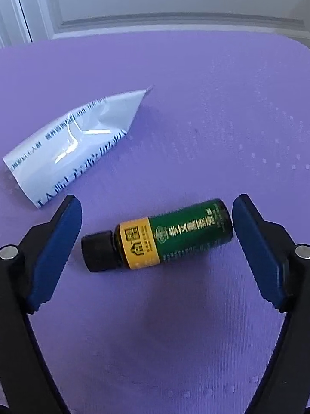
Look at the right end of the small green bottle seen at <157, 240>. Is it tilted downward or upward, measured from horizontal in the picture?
upward

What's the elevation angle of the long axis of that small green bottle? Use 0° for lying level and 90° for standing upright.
4 degrees

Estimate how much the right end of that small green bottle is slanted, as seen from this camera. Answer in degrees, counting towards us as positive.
2

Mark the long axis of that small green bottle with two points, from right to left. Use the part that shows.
<230, 217> and <83, 257>

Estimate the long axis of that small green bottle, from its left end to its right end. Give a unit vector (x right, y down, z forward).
[0.96, -0.27, 0.00]

